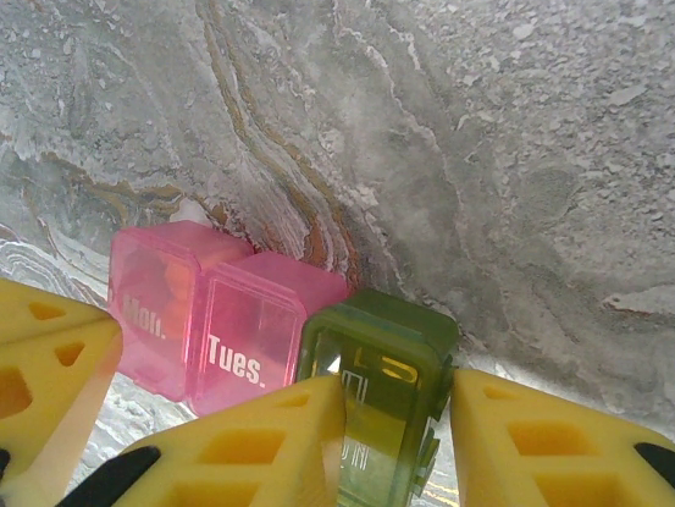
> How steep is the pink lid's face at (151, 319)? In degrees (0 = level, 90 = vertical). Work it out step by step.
Normal (right, down, forward): (-0.49, 0.18, -0.85)
Up: (-0.50, 0.22, -0.84)
Result: 2 degrees.
